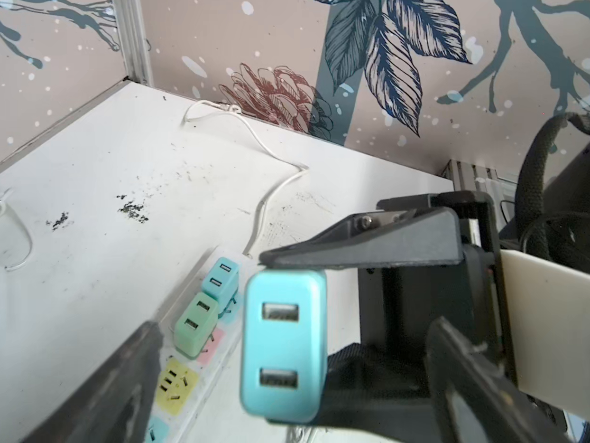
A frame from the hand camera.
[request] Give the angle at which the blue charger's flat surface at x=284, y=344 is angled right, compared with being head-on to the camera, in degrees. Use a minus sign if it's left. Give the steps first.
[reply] Normal (right, down, forward): (-0.08, 0.05, -1.00)
Result: -7
